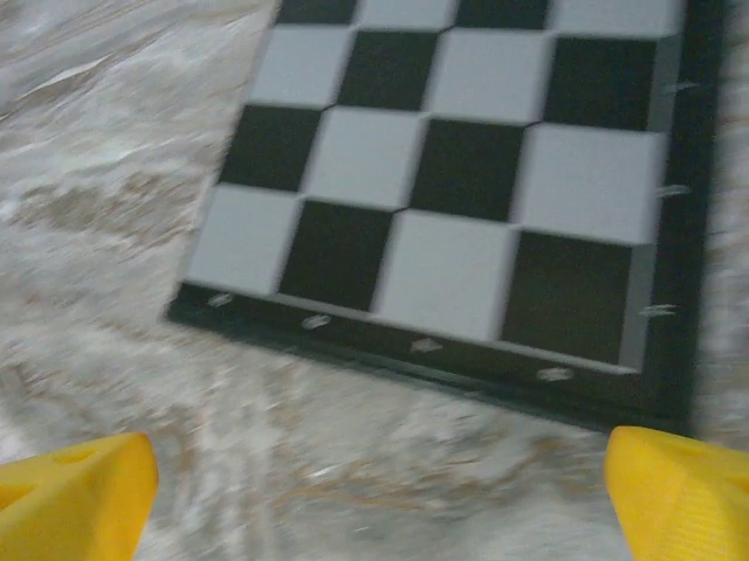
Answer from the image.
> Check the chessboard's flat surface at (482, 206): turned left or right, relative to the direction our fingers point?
left
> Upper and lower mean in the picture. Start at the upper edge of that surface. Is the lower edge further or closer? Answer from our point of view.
closer
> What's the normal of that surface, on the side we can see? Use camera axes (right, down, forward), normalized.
[-0.22, -0.27, -0.94]
